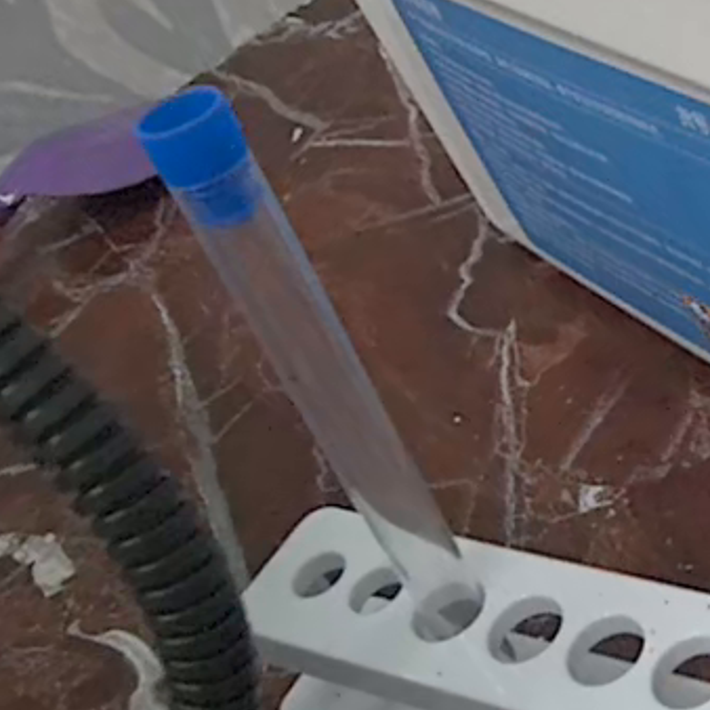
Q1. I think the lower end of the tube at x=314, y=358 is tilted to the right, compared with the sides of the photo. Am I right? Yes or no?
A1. yes

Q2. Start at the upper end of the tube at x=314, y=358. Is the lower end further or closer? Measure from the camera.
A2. further

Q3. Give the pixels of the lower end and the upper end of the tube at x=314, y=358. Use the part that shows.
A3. x=446, y=597 and x=170, y=98

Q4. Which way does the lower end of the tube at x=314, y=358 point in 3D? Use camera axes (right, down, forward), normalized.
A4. x=0.40, y=0.76, z=0.52

